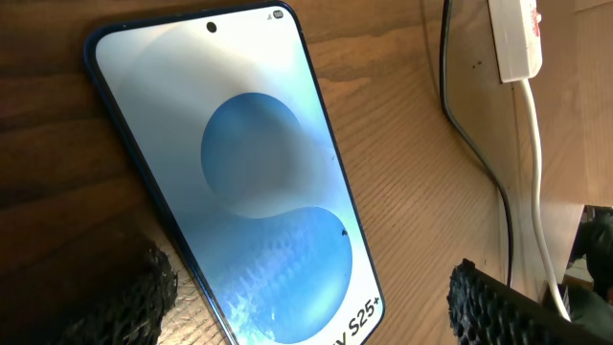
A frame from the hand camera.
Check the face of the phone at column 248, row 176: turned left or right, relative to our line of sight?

right

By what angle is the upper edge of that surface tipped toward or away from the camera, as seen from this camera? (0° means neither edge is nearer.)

1° away

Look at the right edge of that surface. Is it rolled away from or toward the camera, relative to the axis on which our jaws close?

away

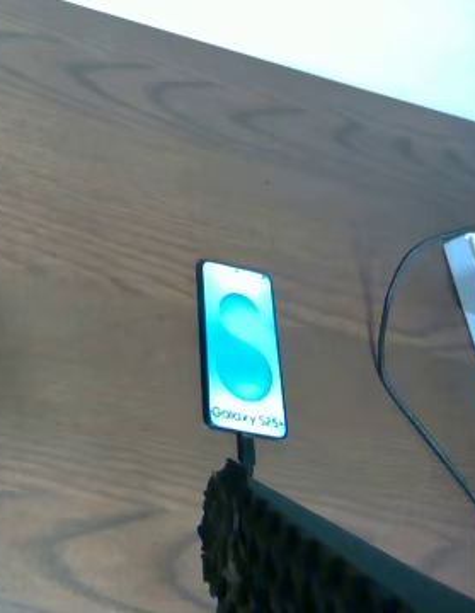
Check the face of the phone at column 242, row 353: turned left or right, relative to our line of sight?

right

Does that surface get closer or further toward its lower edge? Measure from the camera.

closer

